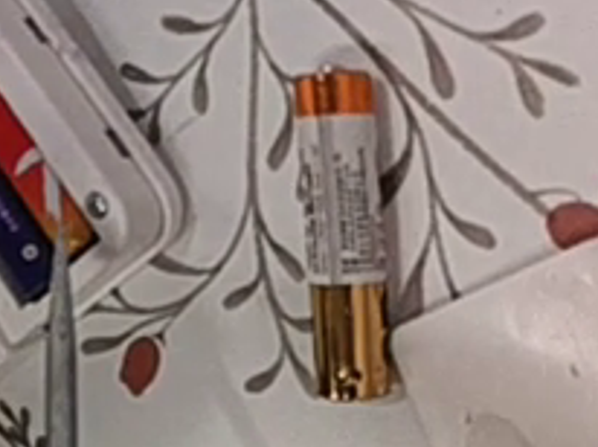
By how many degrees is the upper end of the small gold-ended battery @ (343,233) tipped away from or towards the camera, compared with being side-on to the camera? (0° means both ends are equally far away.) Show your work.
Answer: Ends: upper (327,68); lower (354,399)
Axis, lower to upper (right, down, forward): (-0.08, -0.99, -0.08)
Result: towards by 5°
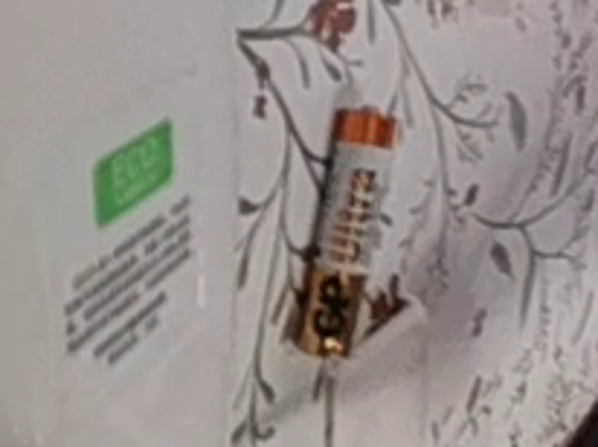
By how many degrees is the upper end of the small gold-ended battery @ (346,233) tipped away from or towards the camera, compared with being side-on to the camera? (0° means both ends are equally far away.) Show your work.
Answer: Ends: upper (369,110); lower (320,357)
Axis, lower to upper (right, down, forward): (0.18, -0.98, -0.09)
Result: towards by 5°
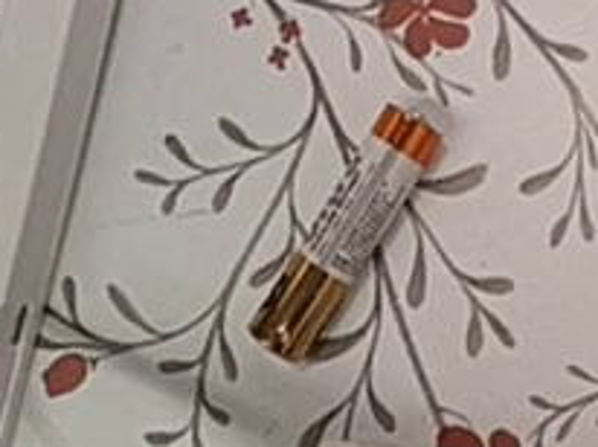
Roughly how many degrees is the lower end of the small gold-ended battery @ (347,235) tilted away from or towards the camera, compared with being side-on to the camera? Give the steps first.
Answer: Ends: lower (273,353); upper (418,115)
Axis, upper to lower (right, down, forward): (-0.52, 0.84, 0.14)
Result: away by 7°
